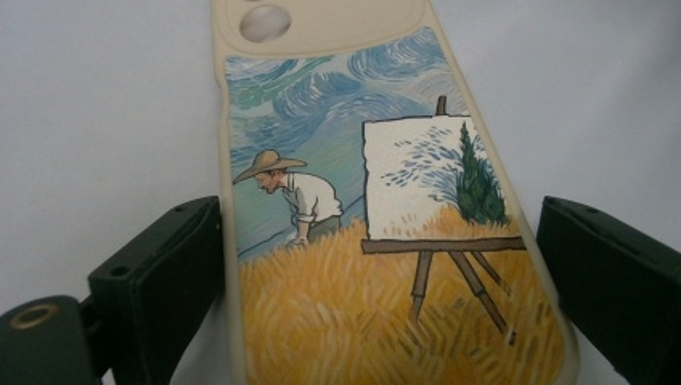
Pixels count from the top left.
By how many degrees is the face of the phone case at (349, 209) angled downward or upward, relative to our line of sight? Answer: 26 degrees up
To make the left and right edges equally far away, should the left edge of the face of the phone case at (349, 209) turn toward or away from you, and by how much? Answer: turn it 2 degrees toward me
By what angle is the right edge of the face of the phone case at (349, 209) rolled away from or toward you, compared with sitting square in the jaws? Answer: 3 degrees toward
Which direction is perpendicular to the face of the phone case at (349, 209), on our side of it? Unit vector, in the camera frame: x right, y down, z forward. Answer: x=-0.05, y=-0.48, z=-0.87
